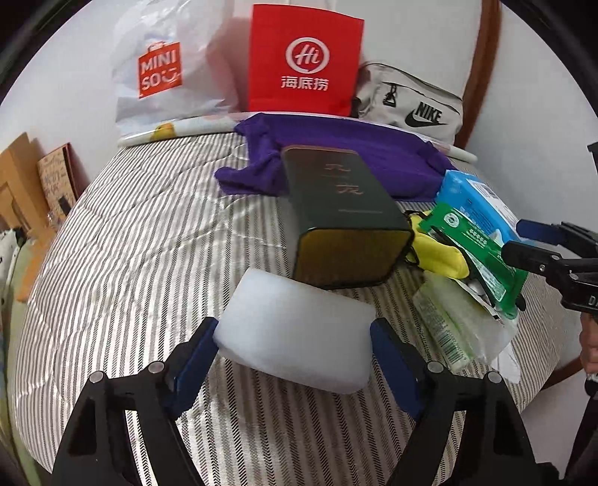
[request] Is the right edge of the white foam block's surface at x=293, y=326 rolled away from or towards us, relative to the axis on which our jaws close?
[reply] away
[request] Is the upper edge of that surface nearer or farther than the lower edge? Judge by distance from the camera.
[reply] farther
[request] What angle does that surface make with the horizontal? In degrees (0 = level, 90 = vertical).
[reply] 5 degrees
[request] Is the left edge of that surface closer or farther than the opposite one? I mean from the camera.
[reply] closer
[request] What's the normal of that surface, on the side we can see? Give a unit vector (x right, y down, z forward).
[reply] x=0.18, y=-0.65, z=-0.74
